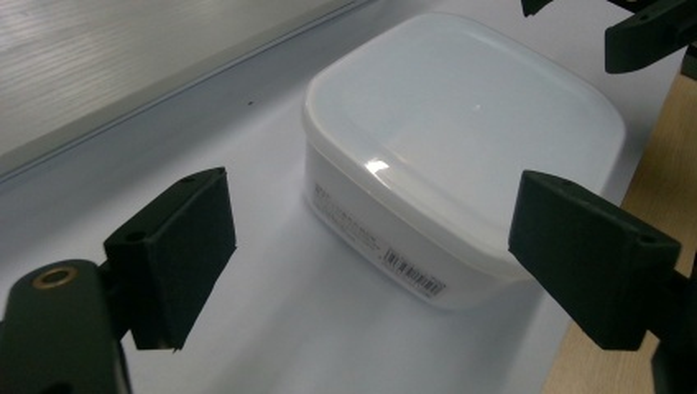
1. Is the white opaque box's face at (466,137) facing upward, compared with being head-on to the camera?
Yes
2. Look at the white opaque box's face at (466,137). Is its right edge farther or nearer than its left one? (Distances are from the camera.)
Farther
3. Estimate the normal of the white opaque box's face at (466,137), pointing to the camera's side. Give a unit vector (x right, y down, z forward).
[0.19, -0.54, -0.82]
